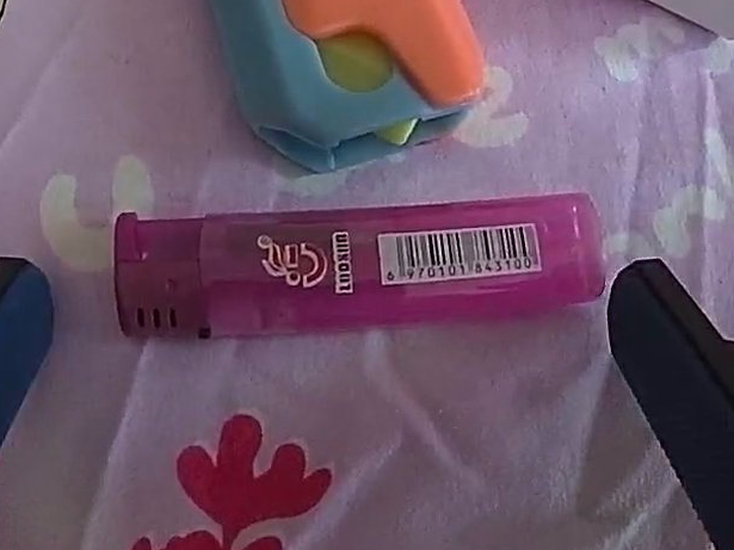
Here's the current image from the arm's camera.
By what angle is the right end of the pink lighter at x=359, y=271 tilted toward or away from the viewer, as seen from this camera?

away by 8 degrees

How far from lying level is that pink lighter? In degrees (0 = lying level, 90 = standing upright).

2 degrees

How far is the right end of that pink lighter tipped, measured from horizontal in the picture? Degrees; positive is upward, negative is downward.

3

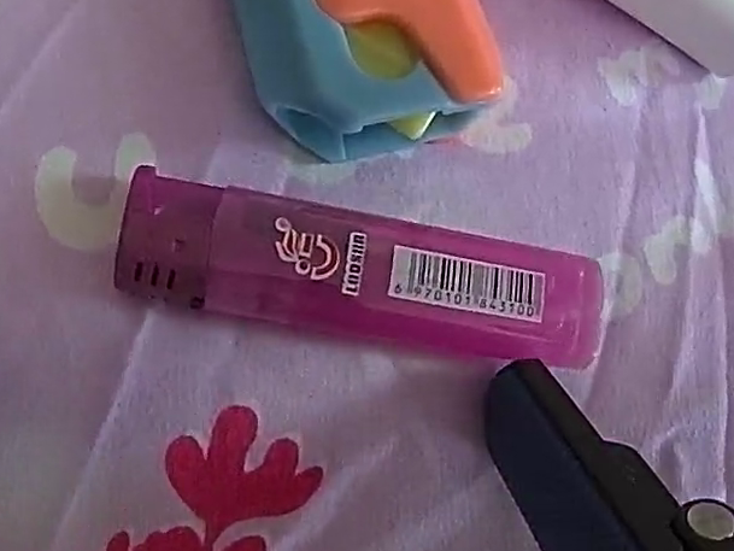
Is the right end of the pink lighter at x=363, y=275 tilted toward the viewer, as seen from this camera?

no

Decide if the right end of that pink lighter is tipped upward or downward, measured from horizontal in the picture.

down

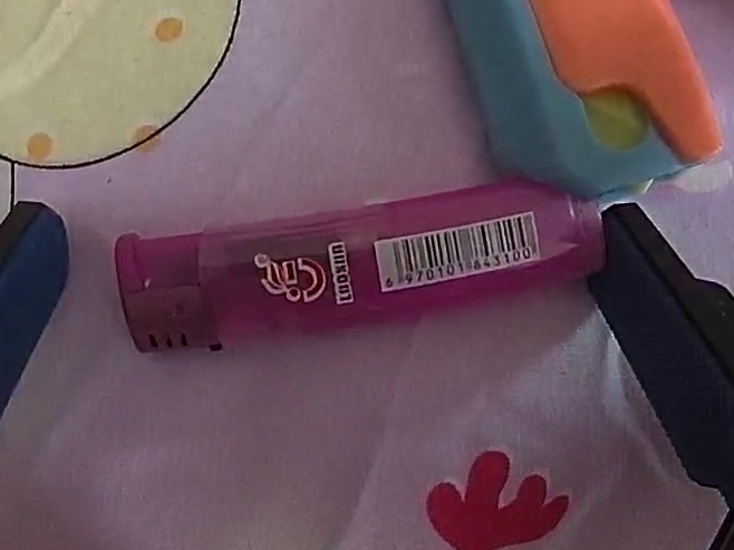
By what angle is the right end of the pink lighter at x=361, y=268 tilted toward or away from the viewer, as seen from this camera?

away by 2 degrees

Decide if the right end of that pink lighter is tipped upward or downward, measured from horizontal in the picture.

up

